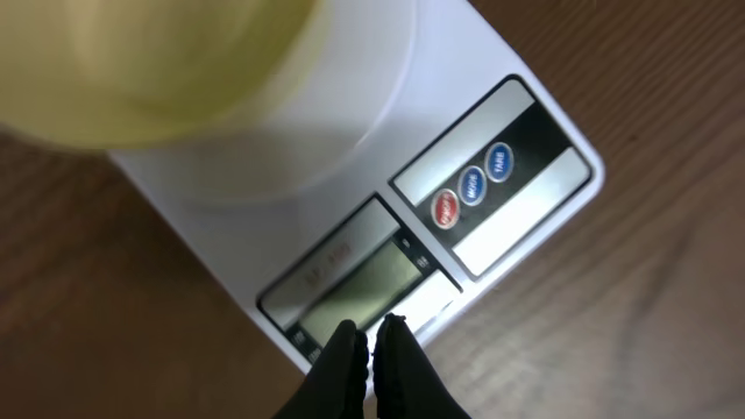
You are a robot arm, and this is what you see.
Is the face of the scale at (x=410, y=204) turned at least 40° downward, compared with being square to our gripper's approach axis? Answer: no
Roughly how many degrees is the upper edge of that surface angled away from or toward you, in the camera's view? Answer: 3° toward
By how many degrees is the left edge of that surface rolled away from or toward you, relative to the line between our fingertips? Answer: 2° toward
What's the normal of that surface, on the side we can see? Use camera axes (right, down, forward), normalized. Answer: [0.02, 0.06, -1.00]
